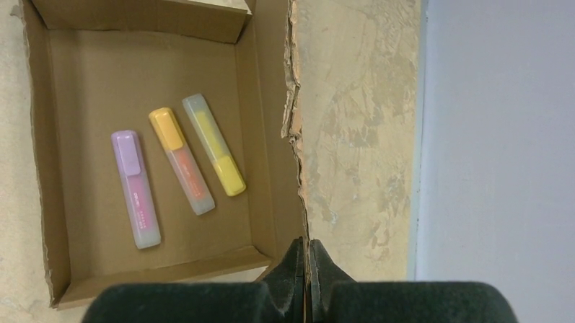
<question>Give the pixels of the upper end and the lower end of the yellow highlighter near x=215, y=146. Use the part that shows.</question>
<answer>x=191, y=95 and x=238, y=194</answer>
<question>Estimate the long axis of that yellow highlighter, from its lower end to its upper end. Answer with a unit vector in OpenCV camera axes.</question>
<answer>(-0.42, -0.91, -0.01)</answer>
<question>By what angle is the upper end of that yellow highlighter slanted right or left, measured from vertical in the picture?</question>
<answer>26 deg left.</answer>
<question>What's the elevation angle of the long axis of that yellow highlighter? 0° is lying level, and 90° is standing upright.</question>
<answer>1 deg.</answer>
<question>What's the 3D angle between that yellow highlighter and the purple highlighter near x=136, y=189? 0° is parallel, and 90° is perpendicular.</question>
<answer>14 deg.</answer>
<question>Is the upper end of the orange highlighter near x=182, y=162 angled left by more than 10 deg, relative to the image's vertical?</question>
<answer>Yes.</answer>
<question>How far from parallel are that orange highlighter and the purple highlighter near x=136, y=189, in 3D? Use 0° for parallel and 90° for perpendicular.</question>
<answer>13 deg.</answer>
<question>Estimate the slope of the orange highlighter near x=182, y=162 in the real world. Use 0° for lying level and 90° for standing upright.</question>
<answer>3 deg.</answer>
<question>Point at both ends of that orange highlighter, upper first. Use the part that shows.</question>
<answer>x=158, y=109 and x=205, y=212</answer>
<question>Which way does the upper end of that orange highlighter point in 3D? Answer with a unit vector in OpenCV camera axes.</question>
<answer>(-0.37, -0.92, -0.08)</answer>
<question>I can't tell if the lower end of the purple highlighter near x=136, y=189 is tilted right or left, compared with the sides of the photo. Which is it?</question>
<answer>Right.</answer>
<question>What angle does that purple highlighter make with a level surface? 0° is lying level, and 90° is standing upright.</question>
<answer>3 deg.</answer>
